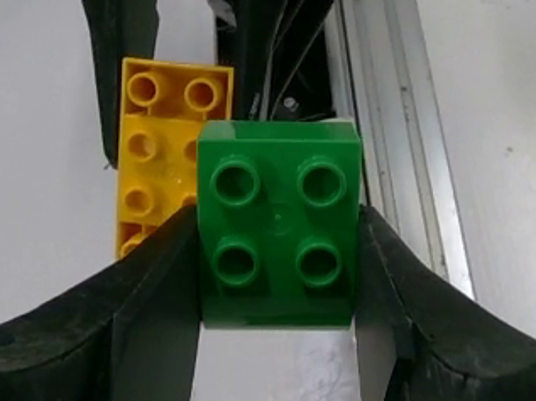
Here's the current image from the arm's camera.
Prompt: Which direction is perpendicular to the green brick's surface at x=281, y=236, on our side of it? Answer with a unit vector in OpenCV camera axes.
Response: (-0.05, 0.32, -0.95)

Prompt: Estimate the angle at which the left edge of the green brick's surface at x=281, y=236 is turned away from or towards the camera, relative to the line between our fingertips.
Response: towards by 1°

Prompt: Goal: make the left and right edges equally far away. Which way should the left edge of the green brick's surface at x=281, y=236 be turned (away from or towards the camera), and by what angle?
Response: turn it towards the camera by 2°

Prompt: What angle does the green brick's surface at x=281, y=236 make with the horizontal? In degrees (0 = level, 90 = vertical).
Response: 48°

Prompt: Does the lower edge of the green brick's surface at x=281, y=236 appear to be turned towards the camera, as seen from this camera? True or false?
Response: false

